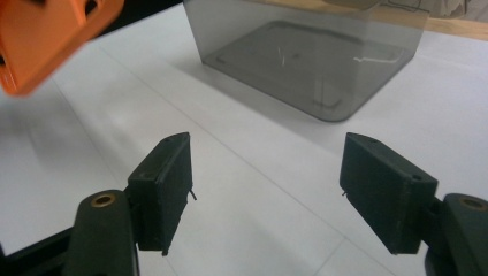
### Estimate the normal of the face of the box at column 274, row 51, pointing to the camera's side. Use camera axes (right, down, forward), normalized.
(-0.72, 0.59, -0.37)

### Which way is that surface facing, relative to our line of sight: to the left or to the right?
left

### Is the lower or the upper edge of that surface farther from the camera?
lower

